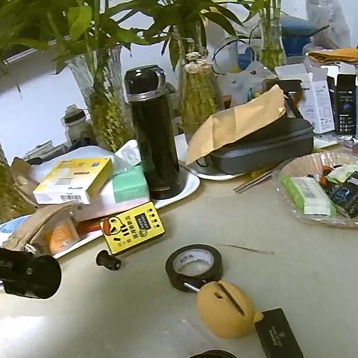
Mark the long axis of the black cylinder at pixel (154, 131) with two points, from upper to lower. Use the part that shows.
(143, 66) and (167, 198)

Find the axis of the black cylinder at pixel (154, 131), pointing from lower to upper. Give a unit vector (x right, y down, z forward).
[-0.15, -0.89, -0.42]

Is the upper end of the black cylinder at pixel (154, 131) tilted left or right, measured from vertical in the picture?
left

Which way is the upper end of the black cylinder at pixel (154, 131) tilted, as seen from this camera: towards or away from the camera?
towards

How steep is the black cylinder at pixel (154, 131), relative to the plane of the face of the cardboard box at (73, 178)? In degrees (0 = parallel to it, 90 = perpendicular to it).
81 deg

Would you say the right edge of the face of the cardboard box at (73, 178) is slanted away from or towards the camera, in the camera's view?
towards

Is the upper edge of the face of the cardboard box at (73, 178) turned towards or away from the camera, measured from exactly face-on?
away

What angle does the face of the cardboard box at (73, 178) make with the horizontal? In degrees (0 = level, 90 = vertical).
9 deg

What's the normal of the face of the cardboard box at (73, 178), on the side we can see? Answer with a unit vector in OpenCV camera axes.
[-0.10, -0.82, -0.56]

